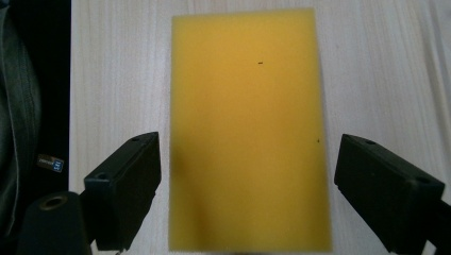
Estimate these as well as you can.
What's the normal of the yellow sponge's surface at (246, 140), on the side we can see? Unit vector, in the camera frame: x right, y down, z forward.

(-0.07, -0.12, -0.99)

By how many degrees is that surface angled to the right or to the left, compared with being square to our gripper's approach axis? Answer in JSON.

{"direction": "left", "degrees": 5}

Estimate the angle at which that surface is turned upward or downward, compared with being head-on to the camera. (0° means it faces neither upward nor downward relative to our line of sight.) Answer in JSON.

{"direction": "up", "degrees": 4}

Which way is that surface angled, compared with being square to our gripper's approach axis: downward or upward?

up

